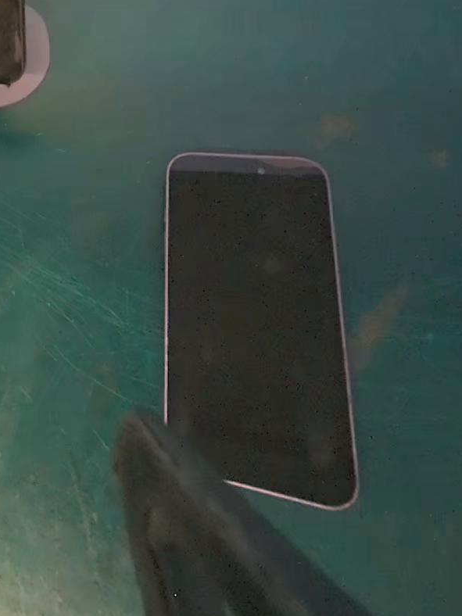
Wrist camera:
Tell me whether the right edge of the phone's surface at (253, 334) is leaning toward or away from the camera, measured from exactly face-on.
Away from the camera.

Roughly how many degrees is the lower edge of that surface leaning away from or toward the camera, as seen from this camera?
Toward the camera by 9 degrees.

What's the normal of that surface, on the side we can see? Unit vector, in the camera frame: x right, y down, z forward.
(0.18, -0.19, -0.97)

